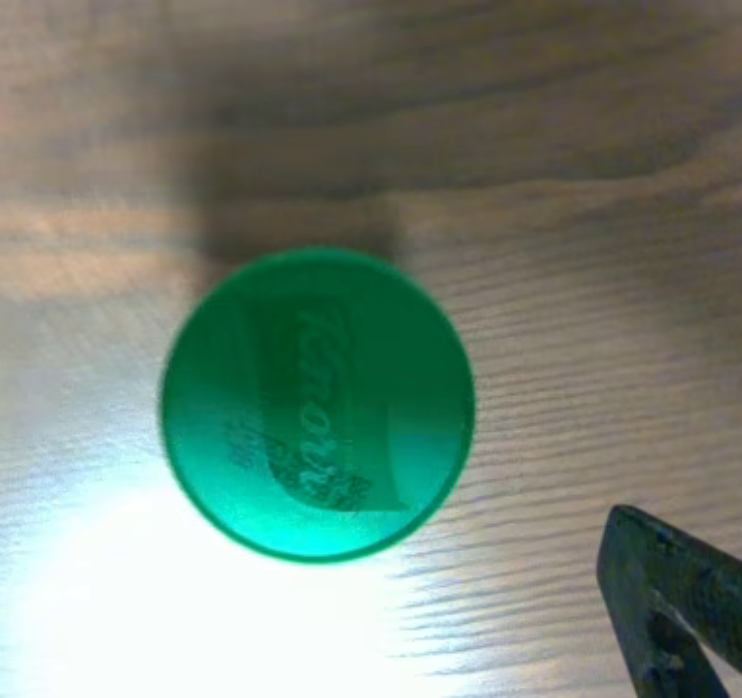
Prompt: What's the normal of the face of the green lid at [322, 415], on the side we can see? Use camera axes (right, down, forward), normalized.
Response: (0.16, 0.00, -0.99)

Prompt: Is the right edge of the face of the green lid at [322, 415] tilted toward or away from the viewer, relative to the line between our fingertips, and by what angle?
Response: Away by 1°

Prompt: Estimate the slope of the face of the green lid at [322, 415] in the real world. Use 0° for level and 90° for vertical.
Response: 3°

